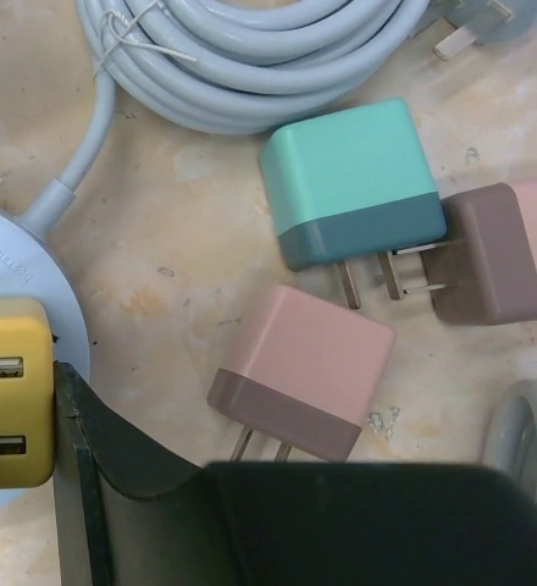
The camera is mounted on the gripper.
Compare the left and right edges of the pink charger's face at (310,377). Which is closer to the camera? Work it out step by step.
Normal (right, down, forward): [0.29, -0.15, -0.95]
Result: the left edge
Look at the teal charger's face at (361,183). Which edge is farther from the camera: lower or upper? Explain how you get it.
Normal (right, down, forward): [0.25, -0.08, -0.96]
Result: the upper edge
